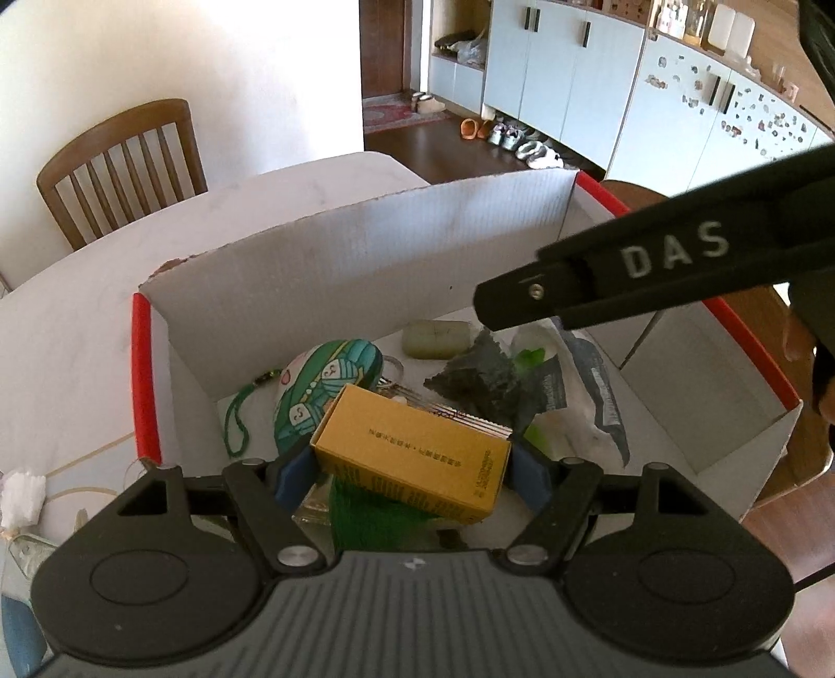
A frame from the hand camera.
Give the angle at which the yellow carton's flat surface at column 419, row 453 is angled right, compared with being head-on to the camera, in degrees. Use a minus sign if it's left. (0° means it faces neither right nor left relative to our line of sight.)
4
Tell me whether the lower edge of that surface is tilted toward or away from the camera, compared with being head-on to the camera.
Toward.
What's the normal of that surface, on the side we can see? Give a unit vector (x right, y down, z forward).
(0.06, -0.58, -0.81)
